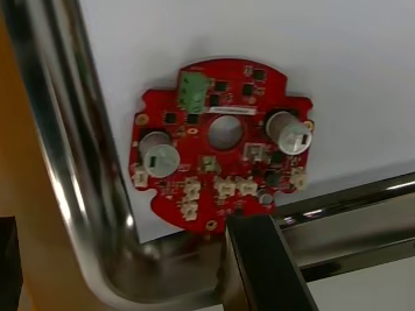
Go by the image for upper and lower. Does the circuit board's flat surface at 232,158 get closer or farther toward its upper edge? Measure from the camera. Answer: Closer
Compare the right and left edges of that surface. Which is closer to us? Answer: The left edge
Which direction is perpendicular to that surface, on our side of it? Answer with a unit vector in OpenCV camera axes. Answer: (0.30, 0.43, -0.85)
